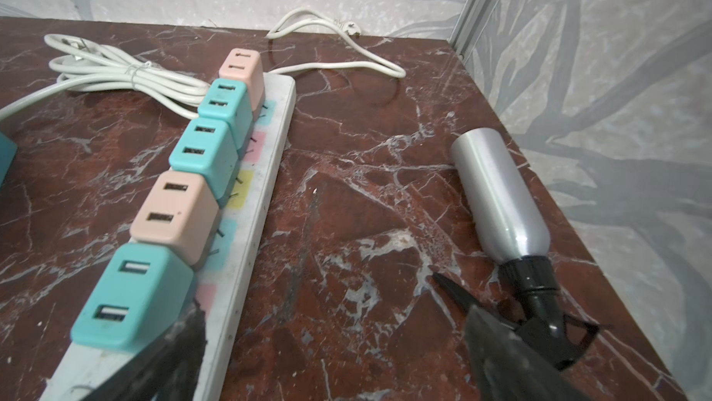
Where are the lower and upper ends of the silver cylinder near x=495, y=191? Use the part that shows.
x=525, y=259 and x=468, y=131
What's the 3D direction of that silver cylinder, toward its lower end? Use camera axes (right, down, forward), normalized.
x=0.08, y=0.86, z=-0.50
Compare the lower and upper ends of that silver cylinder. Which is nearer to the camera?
the lower end
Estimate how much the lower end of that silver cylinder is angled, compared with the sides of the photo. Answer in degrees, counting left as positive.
-24
